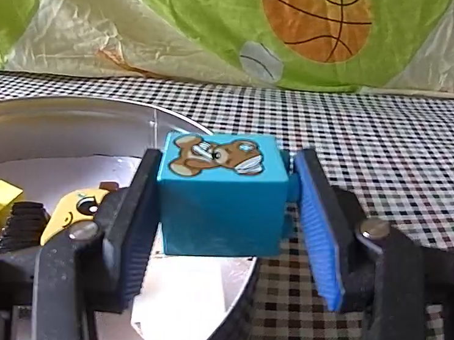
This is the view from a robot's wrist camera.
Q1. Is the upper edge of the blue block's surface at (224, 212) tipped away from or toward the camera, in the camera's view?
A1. toward the camera

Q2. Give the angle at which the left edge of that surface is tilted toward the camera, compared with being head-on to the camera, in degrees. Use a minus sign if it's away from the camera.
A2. 2

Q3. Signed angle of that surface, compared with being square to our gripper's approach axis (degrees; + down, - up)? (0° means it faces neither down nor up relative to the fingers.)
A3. 1

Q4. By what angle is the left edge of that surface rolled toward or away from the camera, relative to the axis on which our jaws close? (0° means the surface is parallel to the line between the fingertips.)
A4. 2° toward the camera

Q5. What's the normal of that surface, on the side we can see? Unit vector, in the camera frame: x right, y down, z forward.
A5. [0.04, 0.54, -0.84]

